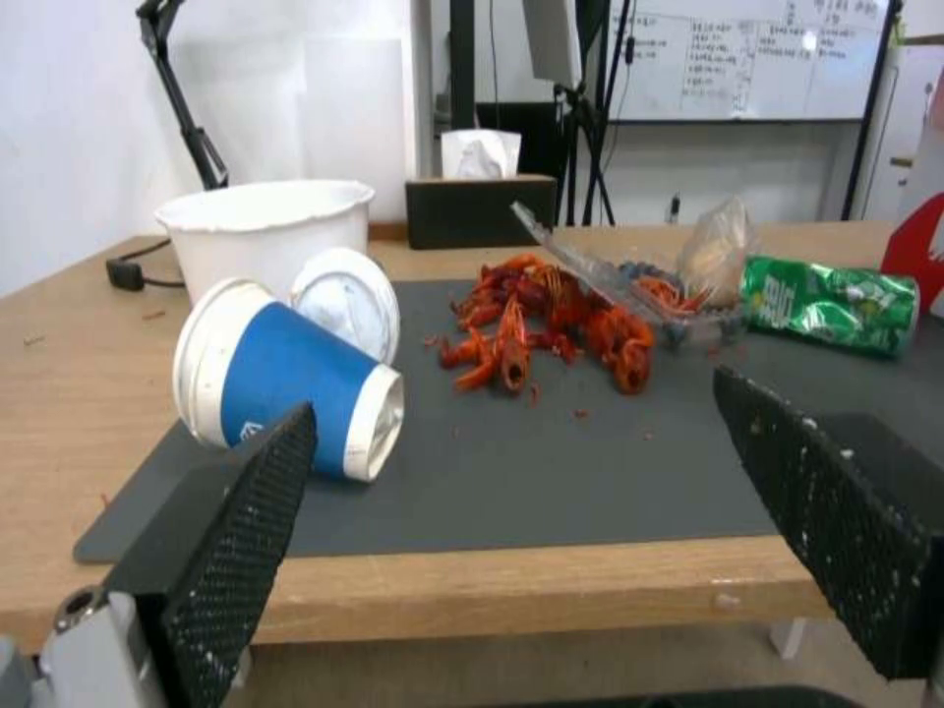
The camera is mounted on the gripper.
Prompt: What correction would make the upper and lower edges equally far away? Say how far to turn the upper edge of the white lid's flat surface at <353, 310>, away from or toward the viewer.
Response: Turn it 4° away from the viewer

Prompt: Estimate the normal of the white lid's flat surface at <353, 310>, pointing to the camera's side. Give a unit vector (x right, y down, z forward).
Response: x=0.18, y=0.14, z=-0.97

